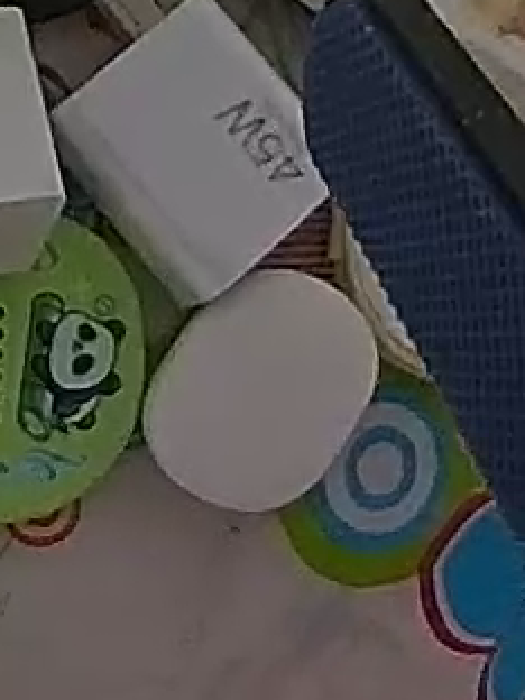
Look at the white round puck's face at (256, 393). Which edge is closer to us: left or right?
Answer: left
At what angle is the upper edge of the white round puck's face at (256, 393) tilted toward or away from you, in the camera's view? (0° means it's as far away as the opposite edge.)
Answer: 2° toward
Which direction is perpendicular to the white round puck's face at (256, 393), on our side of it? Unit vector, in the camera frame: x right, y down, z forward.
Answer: x=0.34, y=0.00, z=-0.94
